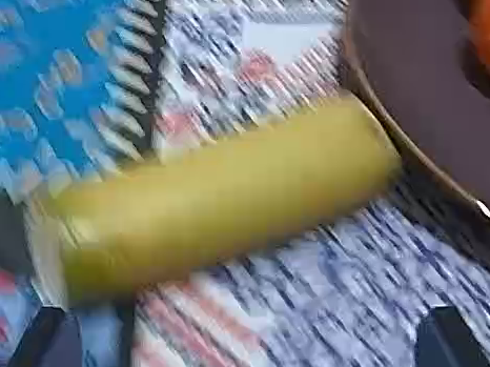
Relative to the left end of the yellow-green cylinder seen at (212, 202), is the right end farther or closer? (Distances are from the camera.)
farther

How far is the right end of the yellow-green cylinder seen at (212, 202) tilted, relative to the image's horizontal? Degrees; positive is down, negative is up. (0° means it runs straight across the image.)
-21

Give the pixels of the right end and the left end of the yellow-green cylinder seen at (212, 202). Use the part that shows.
(389, 134) and (35, 268)

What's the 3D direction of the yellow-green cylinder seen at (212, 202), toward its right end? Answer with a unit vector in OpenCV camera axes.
[0.89, -0.34, 0.30]

